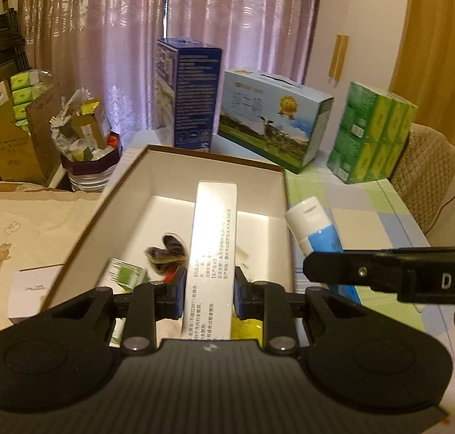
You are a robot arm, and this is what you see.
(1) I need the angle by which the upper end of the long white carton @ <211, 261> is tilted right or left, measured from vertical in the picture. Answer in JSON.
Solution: {"direction": "right", "degrees": 4}
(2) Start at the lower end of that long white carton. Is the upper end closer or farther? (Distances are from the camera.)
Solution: Farther
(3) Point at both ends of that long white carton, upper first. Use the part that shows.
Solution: <217, 181> and <205, 340>
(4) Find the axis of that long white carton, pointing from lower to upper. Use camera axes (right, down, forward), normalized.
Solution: x=0.04, y=-0.91, z=0.42
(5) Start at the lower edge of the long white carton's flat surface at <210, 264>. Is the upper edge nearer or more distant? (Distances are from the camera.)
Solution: More distant
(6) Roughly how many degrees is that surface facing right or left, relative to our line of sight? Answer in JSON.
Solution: {"direction": "right", "degrees": 2}
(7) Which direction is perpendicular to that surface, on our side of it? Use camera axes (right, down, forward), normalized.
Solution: x=0.09, y=-0.42, z=-0.91
